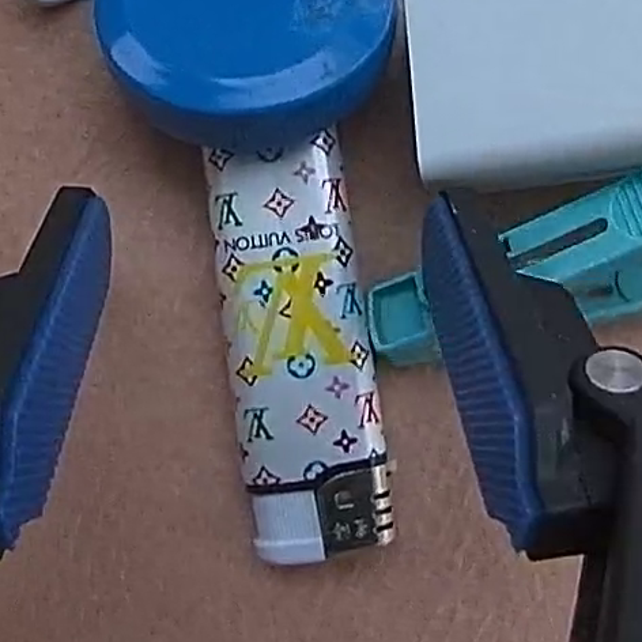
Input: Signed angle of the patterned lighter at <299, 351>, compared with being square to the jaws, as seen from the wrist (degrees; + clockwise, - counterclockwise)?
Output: -9
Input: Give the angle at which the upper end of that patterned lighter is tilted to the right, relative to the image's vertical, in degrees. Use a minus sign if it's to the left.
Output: -8
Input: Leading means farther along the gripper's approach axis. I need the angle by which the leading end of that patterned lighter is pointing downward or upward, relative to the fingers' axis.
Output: Up by 56°
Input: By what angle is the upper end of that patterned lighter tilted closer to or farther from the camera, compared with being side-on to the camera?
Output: Closer by 6°
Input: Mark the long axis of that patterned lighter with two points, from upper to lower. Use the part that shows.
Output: <270, 137> and <328, 563>
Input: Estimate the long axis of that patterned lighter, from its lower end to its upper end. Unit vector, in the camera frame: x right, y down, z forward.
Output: (-0.14, -0.99, -0.07)
